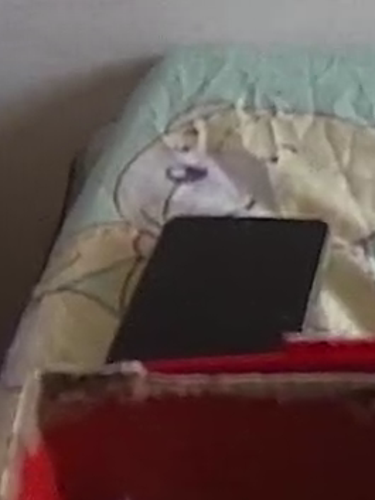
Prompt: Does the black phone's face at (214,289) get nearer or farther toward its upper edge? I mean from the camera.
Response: Farther

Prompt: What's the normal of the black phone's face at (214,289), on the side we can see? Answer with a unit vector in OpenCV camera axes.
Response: [-0.05, -0.85, -0.53]

